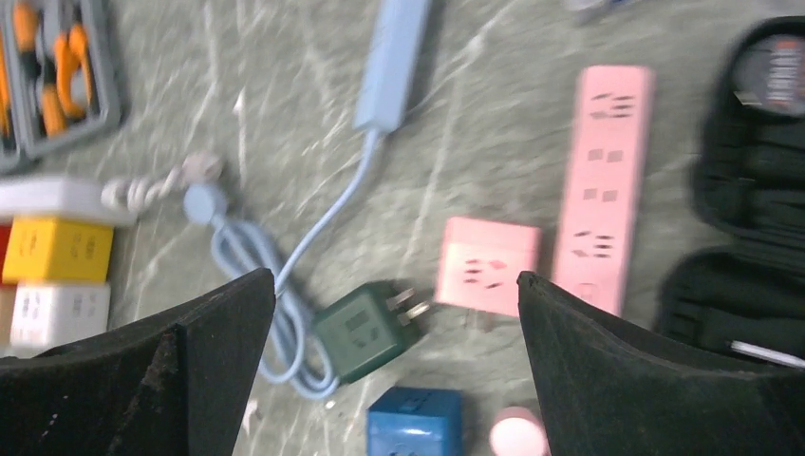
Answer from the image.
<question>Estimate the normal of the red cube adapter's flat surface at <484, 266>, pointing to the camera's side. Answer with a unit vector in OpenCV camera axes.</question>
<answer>x=-0.29, y=-0.07, z=-0.95</answer>
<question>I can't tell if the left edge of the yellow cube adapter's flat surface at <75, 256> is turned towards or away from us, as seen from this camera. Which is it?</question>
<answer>towards us</answer>
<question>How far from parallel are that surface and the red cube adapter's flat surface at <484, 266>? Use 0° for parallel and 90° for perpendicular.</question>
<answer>89°</answer>
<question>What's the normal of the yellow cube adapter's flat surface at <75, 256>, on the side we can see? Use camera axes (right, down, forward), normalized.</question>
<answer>x=0.95, y=0.01, z=-0.31</answer>
